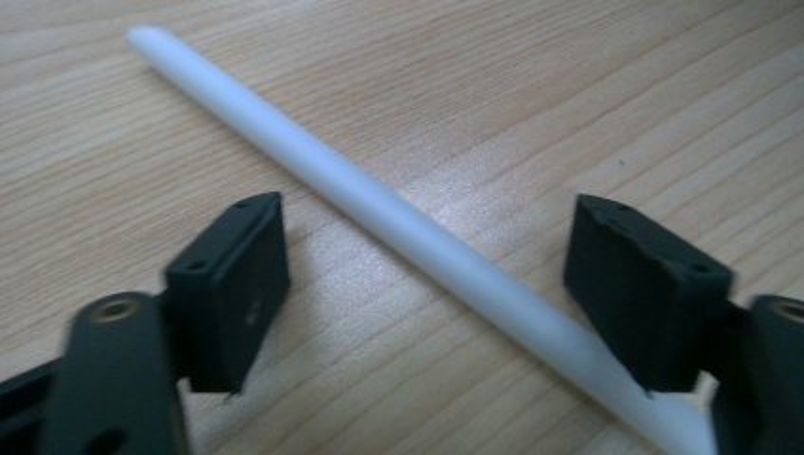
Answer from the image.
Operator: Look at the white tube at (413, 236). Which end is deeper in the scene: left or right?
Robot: left
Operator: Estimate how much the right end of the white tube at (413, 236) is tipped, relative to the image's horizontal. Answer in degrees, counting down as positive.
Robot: 36
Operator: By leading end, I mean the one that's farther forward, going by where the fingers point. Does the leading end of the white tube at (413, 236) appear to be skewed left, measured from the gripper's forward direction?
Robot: yes
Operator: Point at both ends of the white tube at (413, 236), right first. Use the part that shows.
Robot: (712, 453) and (131, 31)
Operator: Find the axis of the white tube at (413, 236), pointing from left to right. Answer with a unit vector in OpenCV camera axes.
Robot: (0.80, 0.58, -0.18)
